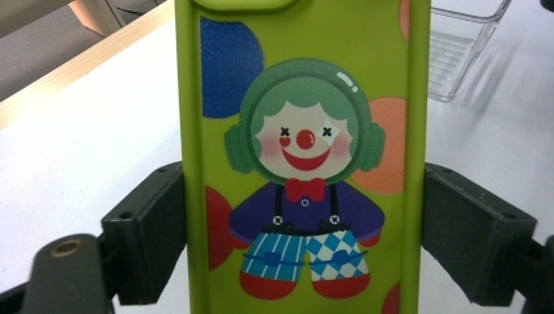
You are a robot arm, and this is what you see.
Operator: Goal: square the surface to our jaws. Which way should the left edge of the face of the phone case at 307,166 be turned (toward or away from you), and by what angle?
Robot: turn it away from me by 1°
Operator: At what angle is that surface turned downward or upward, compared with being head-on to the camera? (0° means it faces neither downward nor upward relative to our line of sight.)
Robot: downward by 8°
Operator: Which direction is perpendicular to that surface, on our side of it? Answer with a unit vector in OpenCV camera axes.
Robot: (0.01, 0.11, -0.99)
